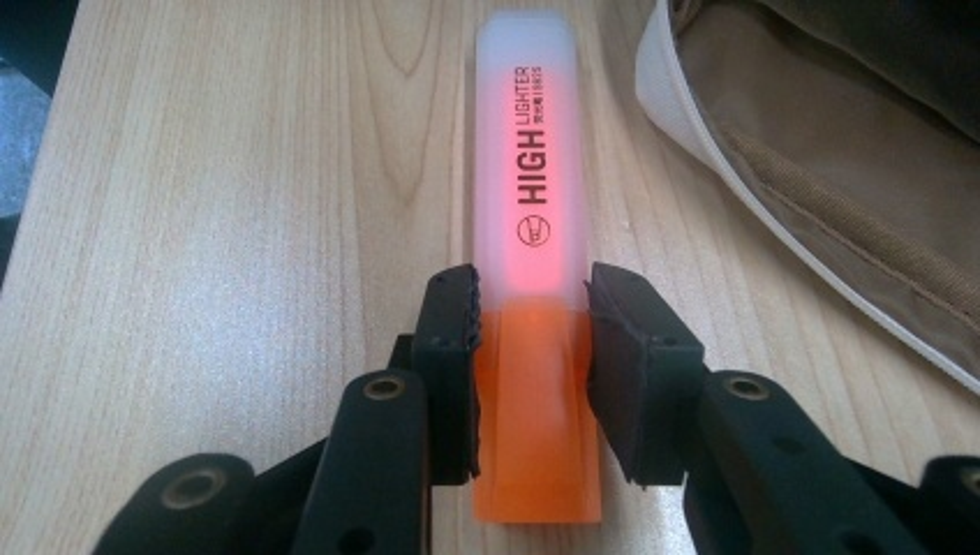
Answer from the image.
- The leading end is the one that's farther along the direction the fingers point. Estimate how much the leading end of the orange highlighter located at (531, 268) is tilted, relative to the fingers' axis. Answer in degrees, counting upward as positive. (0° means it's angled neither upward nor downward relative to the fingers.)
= 48
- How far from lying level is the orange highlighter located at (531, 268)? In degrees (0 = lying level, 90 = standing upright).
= 4°
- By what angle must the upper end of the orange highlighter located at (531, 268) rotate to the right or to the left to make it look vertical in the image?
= turn it 2° right
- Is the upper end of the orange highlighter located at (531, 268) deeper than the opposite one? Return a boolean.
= true
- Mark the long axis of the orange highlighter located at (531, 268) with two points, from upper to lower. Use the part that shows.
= (524, 10) and (537, 521)
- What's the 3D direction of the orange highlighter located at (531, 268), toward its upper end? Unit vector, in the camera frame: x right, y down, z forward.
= [0.01, -0.92, 0.40]
